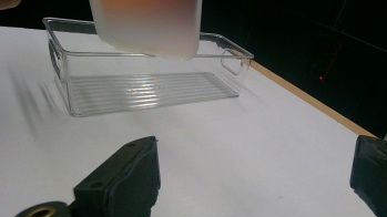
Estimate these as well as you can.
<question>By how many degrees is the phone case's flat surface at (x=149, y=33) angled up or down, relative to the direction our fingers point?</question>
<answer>22 degrees down</answer>
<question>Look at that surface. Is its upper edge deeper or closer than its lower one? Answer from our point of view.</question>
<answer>closer</answer>
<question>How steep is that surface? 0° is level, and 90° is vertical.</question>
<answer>84 degrees</answer>
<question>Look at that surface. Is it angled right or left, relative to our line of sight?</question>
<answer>left</answer>
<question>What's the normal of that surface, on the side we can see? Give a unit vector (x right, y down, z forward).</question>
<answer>[-0.28, 0.55, -0.79]</answer>
